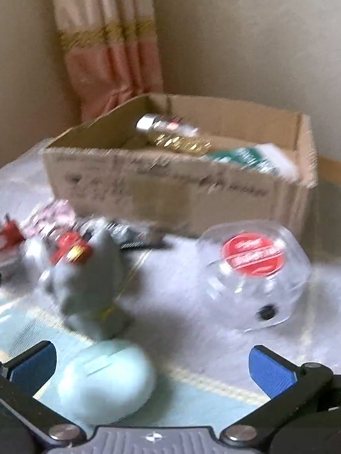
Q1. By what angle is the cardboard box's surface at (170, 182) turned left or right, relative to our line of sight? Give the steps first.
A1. Normal (right, down, forward): (-0.34, 0.57, -0.74)
Result: 23 degrees left

